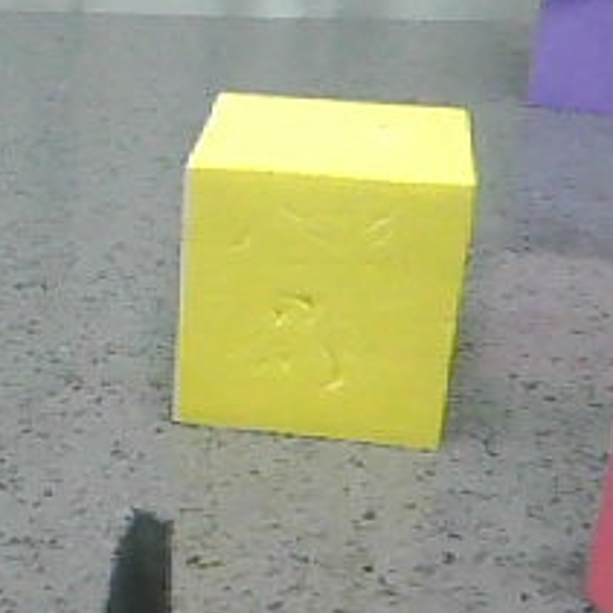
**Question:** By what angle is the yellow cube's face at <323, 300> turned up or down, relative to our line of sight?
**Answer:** Down by 22°

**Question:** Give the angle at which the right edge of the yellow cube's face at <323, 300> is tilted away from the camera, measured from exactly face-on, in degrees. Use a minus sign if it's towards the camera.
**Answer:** -3

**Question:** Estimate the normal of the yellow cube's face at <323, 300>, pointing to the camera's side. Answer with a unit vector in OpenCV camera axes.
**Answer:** (-0.07, 0.38, -0.92)

